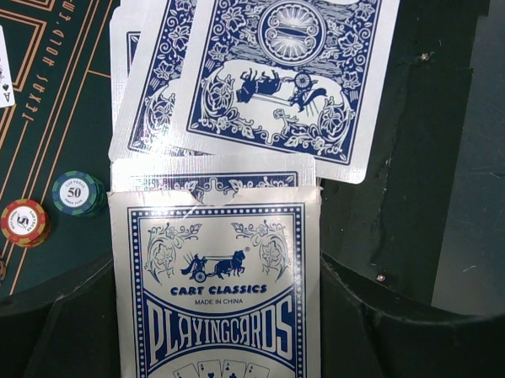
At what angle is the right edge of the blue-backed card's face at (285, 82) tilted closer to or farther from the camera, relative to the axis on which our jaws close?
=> 1° farther
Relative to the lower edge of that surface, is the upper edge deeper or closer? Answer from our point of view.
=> deeper
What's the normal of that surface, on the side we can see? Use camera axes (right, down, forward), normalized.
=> (0.06, -0.09, -0.99)
